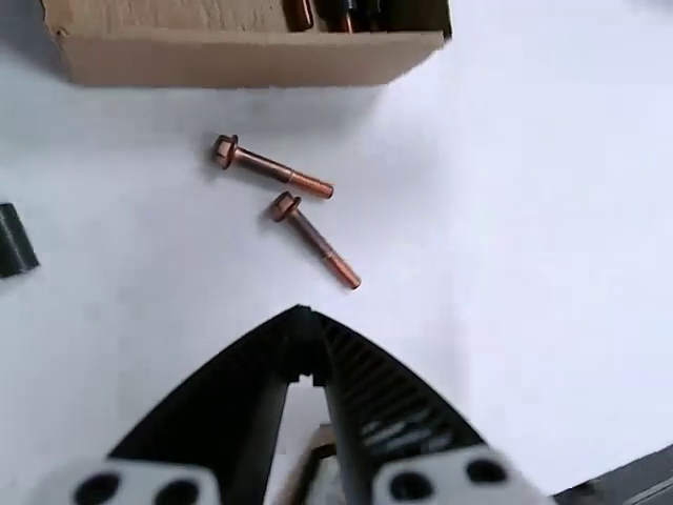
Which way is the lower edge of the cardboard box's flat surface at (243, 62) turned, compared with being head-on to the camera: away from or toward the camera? Away.
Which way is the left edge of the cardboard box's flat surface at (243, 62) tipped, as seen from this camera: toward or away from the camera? Toward.
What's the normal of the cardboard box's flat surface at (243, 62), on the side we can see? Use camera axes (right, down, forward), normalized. [0.15, 0.99, 0.02]
